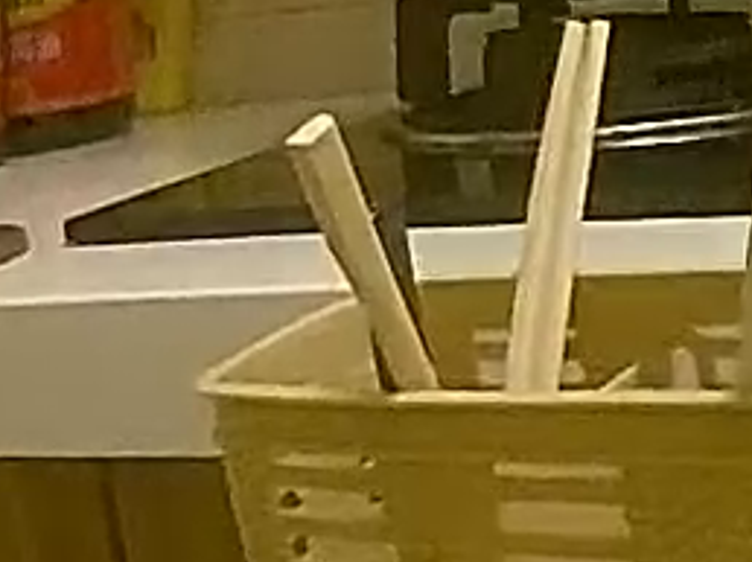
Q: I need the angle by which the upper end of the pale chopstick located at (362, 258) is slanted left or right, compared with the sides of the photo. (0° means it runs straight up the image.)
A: 23° left
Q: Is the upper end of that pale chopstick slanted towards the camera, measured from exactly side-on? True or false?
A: true
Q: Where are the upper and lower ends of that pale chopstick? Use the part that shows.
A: (305, 120) and (423, 395)
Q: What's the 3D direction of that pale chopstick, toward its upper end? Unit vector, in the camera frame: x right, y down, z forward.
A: [-0.33, -0.72, -0.61]
